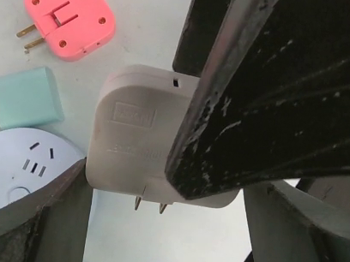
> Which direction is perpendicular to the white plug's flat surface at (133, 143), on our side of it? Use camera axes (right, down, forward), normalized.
[0.04, 0.58, -0.81]
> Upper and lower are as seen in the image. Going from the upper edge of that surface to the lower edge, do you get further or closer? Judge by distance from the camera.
Further.
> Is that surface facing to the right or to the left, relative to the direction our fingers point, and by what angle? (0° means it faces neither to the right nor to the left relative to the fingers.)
2° to the right.
